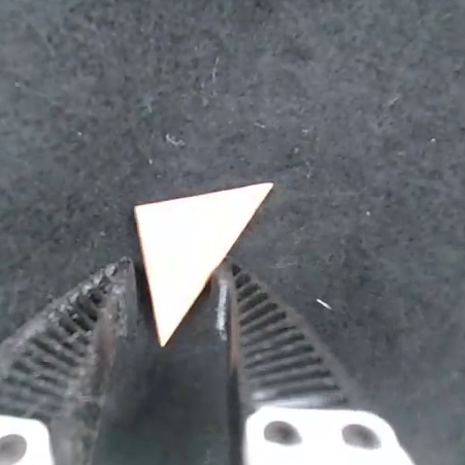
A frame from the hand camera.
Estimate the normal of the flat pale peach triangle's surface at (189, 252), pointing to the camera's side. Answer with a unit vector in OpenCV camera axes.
(0.20, -0.04, -0.98)
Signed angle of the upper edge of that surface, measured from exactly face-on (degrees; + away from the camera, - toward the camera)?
0
